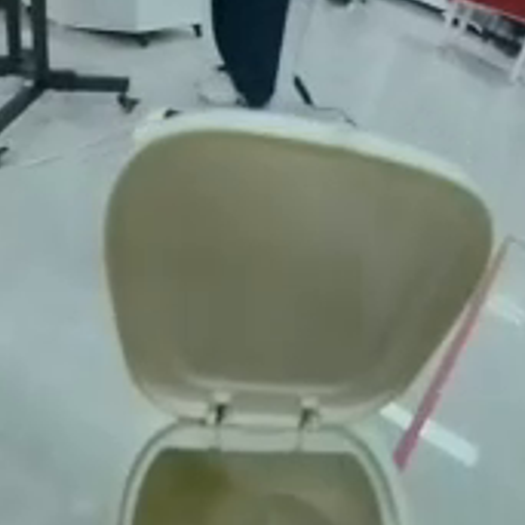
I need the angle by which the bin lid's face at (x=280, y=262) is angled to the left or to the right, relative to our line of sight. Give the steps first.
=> Normal (right, down, forward): x=-0.03, y=0.73, z=-0.68
Result: 1° left
